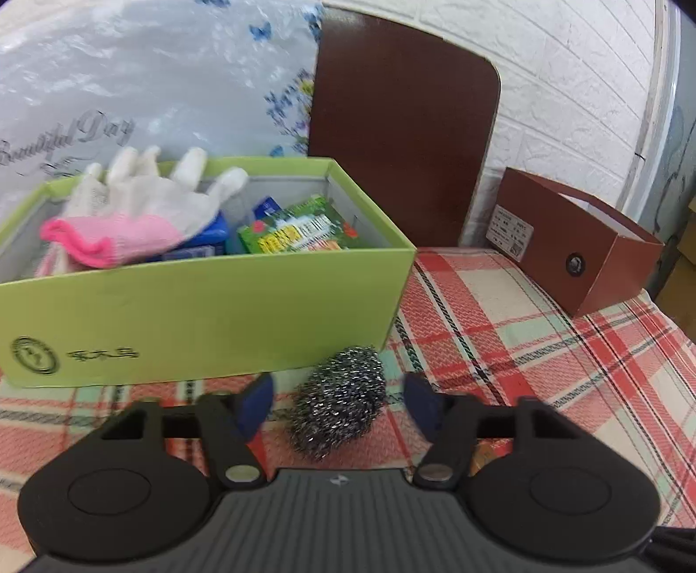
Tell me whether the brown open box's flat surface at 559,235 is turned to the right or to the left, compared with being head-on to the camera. Left
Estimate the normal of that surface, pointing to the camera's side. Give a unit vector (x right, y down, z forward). [-0.92, 0.09, -0.37]
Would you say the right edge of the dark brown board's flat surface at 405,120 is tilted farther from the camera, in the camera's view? Yes
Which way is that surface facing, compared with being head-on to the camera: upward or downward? Down
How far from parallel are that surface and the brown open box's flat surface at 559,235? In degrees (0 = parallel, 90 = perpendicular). 88°
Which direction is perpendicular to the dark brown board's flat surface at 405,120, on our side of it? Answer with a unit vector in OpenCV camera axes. [0.33, 0.56, -0.76]
